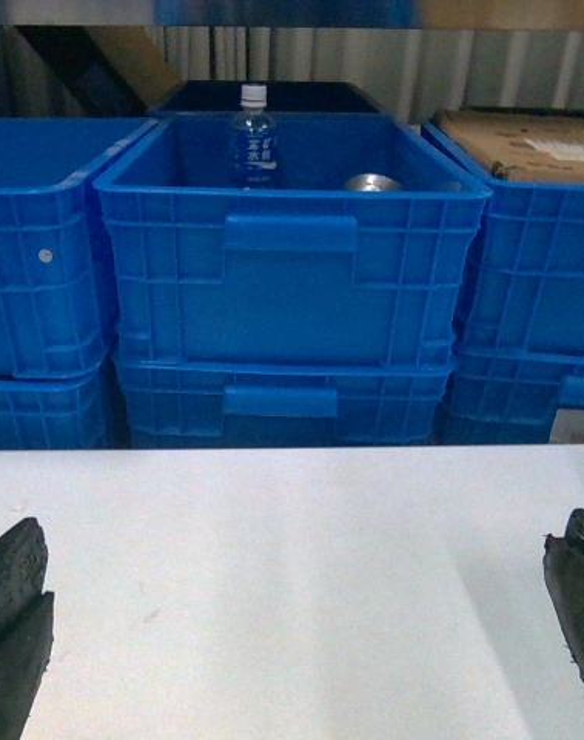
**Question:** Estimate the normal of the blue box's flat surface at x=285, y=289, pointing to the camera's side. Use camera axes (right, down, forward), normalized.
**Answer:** x=0.03, y=0.53, z=-0.85

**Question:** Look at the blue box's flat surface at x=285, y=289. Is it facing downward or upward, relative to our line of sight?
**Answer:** downward

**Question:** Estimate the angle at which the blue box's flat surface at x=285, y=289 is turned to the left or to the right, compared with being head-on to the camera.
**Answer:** 2° to the right

